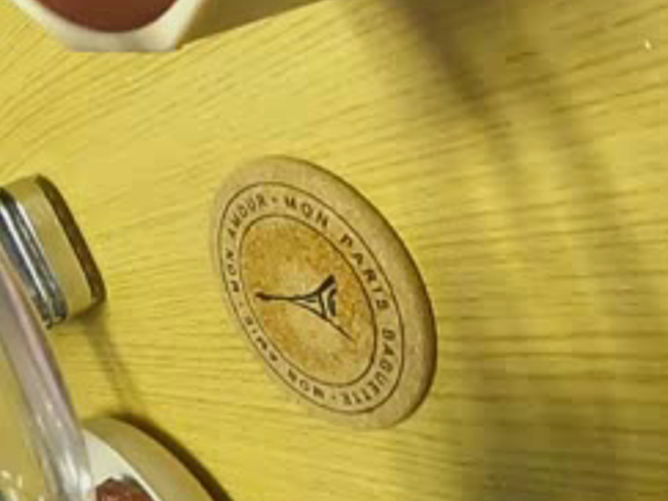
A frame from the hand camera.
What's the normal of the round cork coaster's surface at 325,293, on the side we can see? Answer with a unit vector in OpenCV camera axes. [-0.70, 0.35, -0.62]
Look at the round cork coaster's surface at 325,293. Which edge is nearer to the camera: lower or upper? The upper edge.
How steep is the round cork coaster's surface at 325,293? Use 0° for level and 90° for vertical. 2°.
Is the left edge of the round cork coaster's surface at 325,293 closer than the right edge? Nope.
